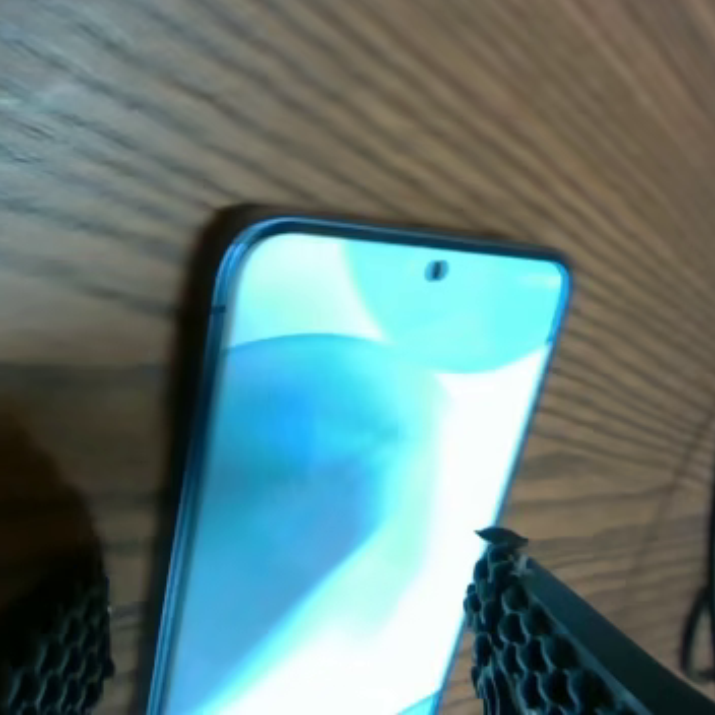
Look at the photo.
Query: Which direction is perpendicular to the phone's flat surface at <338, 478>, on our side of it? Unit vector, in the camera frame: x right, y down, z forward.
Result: [0.61, 0.35, -0.71]
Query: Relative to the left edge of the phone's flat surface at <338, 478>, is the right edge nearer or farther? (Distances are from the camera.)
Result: farther
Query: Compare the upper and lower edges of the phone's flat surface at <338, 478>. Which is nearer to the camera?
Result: the upper edge
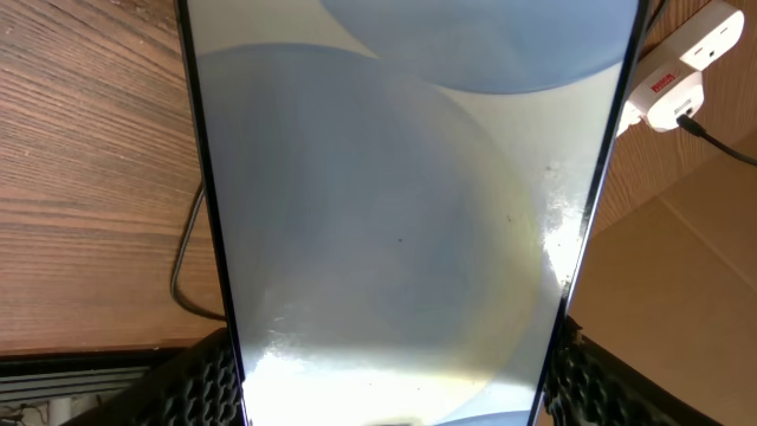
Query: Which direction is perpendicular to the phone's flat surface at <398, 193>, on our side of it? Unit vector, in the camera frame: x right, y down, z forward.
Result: [0.03, 0.43, -0.90]
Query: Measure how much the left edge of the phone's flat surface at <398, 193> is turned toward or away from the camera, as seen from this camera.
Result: 5° toward the camera
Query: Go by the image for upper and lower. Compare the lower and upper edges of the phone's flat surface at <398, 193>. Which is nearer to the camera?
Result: the upper edge
